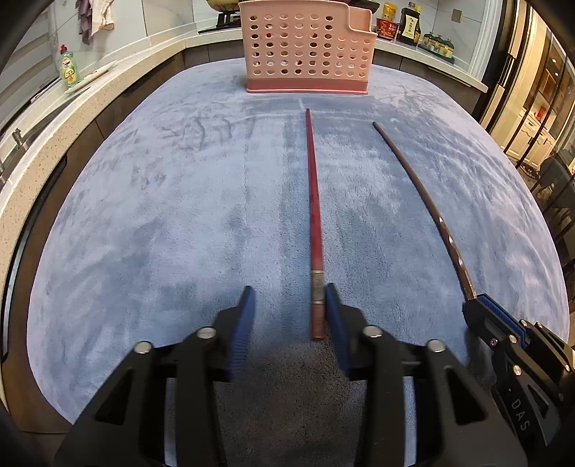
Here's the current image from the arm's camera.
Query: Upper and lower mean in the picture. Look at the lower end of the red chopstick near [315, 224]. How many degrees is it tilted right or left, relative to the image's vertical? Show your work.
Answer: Ends: lower [317, 340]; upper [307, 108]
Result: 2 deg right.
